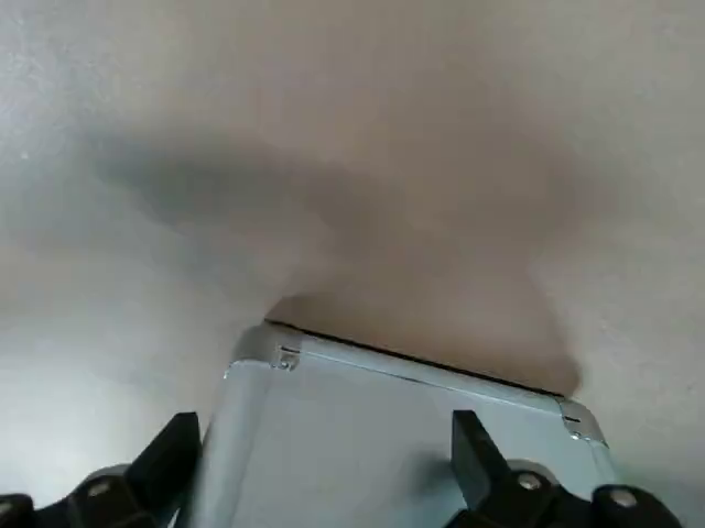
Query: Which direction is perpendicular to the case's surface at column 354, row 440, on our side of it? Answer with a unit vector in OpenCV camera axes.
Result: x=0.31, y=-0.63, z=-0.71
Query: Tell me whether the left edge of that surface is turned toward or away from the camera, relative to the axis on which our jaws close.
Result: toward the camera
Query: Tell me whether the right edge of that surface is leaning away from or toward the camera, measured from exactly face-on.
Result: away from the camera
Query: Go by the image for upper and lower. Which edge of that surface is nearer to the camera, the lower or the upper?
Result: the lower edge
